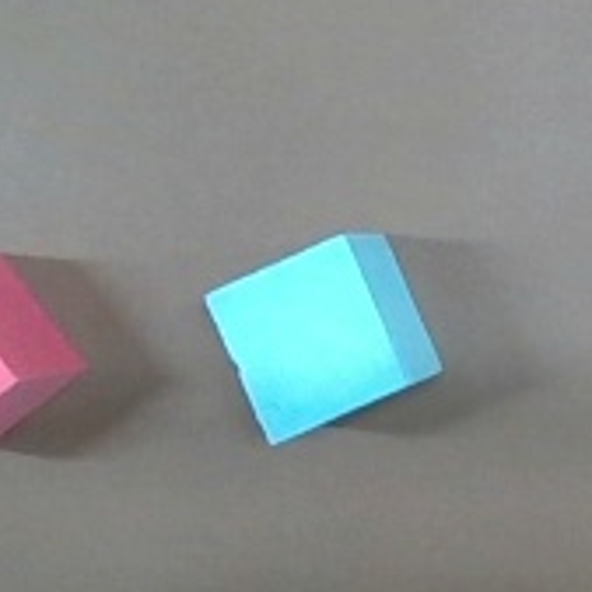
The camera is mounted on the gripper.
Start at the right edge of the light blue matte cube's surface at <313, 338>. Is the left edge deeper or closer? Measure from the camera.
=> Deeper
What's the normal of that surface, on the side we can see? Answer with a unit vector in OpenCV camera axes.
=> [-0.32, 0.05, -0.95]
